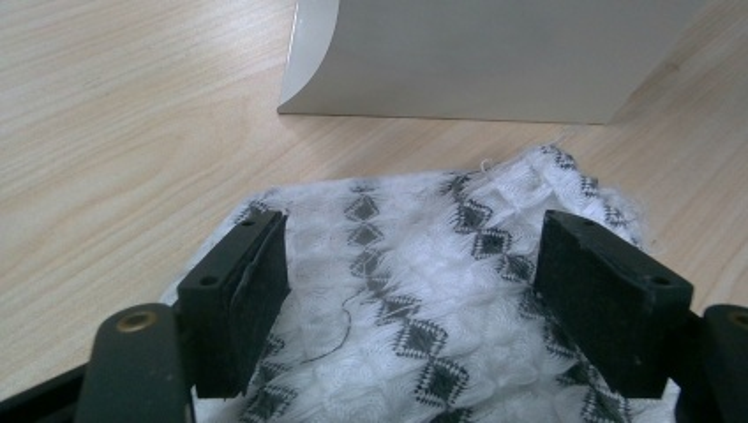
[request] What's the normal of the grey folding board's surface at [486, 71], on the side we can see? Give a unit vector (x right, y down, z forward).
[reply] (-0.03, 0.86, -0.51)
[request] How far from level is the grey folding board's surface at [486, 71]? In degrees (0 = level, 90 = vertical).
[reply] 87 deg
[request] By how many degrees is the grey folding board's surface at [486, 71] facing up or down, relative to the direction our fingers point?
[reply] down by 42 deg
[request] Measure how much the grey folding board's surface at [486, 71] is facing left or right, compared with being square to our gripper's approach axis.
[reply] left by 2 deg
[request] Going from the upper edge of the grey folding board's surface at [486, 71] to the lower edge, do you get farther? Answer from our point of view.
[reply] yes
